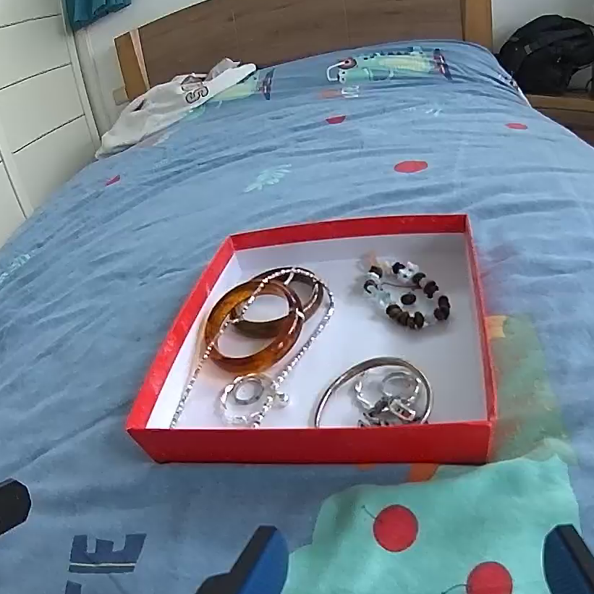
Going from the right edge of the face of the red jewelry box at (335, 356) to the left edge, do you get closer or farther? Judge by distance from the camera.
Farther

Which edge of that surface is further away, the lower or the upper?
The upper edge

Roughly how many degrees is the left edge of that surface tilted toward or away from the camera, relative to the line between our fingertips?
5° away from the camera

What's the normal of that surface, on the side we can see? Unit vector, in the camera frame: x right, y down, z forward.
x=-0.27, y=-0.78, z=-0.57

